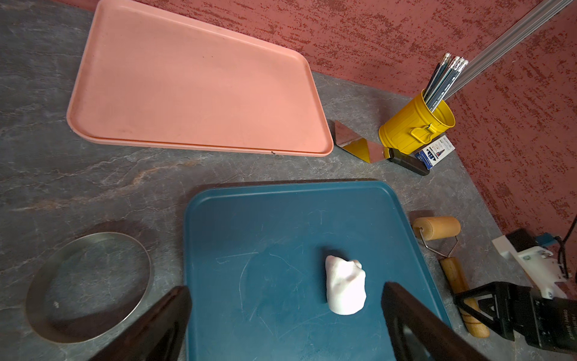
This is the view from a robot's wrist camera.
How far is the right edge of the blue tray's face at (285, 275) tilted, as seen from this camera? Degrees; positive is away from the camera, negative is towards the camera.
23
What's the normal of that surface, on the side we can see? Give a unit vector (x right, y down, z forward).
x=0.40, y=-0.44, z=-0.80
